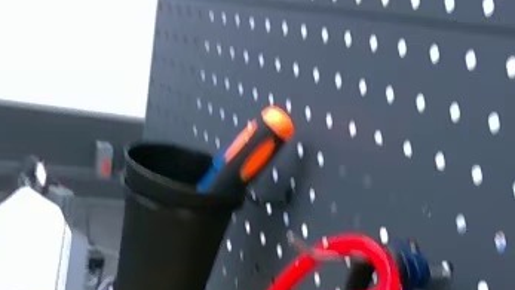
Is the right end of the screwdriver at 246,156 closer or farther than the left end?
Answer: Closer.
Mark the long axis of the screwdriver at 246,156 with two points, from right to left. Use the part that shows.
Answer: 288,115 and 205,196
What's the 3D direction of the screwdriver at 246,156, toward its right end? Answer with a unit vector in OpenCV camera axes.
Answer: x=0.71, y=-0.67, z=-0.21
